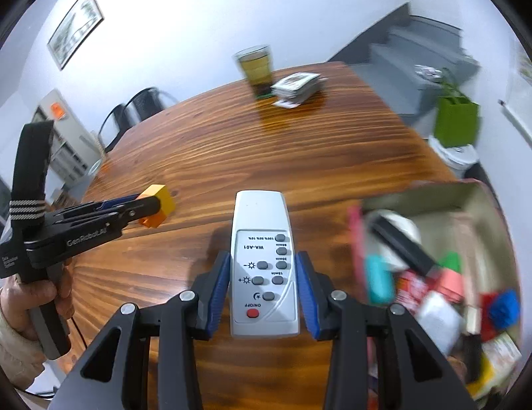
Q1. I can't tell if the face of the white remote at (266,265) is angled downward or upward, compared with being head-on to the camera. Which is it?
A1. up

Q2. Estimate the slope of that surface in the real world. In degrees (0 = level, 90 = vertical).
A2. 16 degrees

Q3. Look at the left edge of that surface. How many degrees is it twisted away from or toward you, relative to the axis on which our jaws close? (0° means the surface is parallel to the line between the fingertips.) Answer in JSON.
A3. {"direction": "away", "degrees": 1}

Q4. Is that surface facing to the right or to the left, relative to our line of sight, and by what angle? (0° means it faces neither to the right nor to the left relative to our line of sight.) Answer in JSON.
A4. {"direction": "none", "degrees": 0}

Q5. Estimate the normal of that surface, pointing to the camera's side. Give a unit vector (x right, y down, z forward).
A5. (-0.01, -0.65, -0.76)

